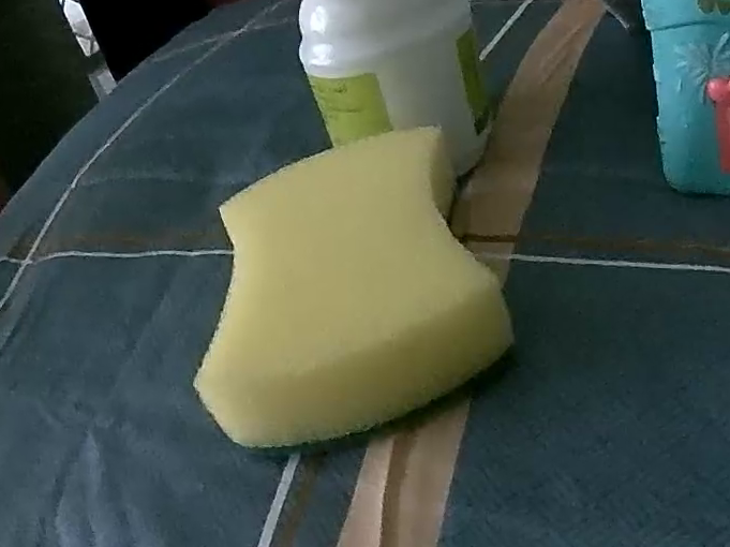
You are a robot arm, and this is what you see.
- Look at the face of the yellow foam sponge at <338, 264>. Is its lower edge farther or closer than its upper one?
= closer
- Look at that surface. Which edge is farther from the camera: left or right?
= the left edge
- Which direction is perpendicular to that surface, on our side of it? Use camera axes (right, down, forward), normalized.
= (-0.30, -0.72, -0.63)
